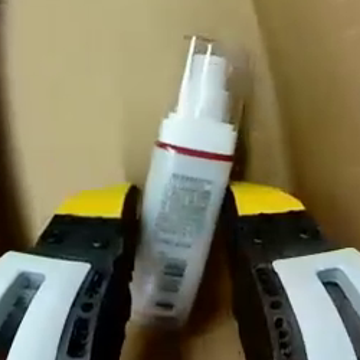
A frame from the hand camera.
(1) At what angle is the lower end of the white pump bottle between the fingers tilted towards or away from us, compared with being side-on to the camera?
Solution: towards by 1°
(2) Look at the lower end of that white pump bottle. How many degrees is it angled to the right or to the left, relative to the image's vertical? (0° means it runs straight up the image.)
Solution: left by 12°
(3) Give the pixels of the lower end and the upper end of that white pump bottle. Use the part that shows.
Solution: <156, 324> and <215, 39>
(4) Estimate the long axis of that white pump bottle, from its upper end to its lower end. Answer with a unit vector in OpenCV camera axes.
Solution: [-0.20, 0.98, -0.03]
